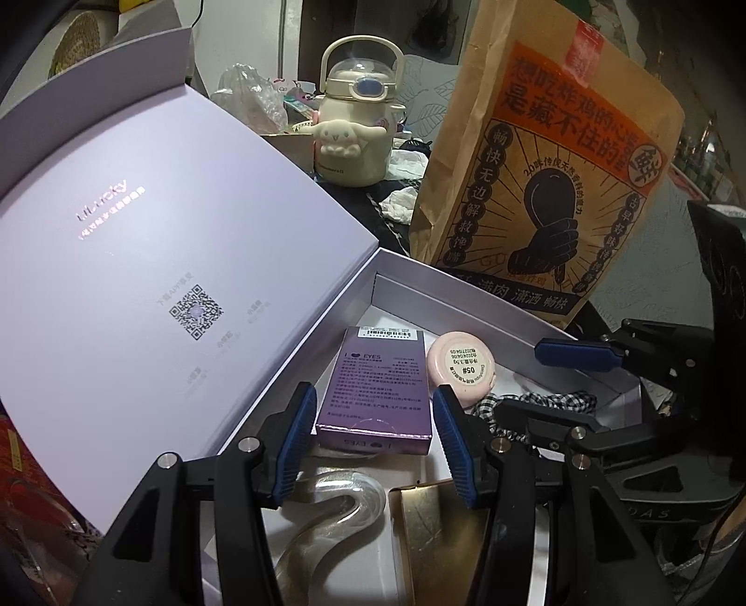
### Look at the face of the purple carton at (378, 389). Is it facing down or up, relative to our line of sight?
Up.

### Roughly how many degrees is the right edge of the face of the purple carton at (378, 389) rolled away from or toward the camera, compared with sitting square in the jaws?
Away from the camera by 1 degree.

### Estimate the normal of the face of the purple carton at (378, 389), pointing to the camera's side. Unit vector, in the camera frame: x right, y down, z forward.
[0.03, -0.91, -0.42]

